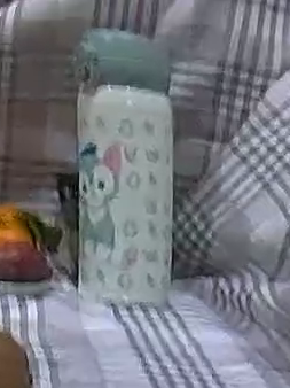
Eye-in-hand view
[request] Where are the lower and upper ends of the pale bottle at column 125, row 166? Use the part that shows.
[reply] column 123, row 304 and column 119, row 31
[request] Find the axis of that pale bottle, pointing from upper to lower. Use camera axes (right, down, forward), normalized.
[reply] x=-0.06, y=1.00, z=-0.01
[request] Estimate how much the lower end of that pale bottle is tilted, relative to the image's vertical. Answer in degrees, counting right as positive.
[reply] 1
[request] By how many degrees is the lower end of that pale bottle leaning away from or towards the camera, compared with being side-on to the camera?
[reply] Towards the camera by 2 deg.
